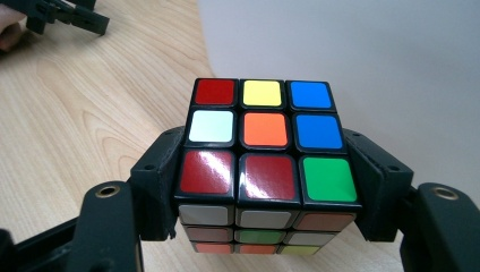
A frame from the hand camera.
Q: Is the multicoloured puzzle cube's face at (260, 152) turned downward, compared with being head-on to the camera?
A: No.
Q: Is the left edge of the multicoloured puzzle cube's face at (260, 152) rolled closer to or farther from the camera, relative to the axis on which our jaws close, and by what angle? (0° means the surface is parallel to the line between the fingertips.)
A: 0 degrees.
